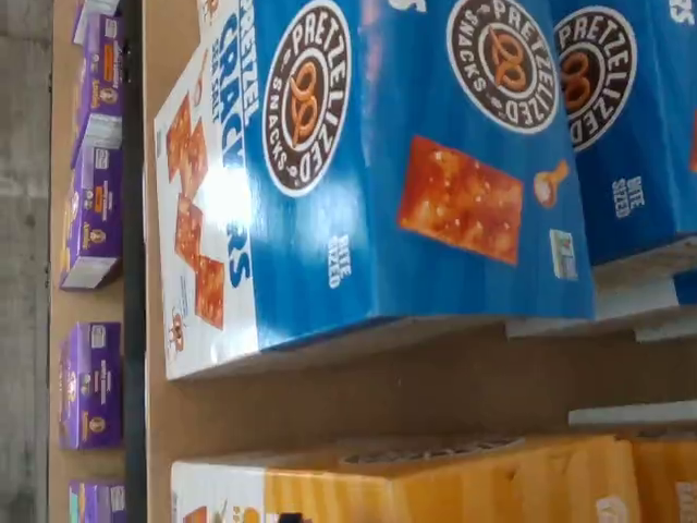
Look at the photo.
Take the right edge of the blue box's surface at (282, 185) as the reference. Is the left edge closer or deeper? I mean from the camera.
Deeper.
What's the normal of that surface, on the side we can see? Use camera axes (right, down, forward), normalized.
(-0.87, -0.06, -0.50)
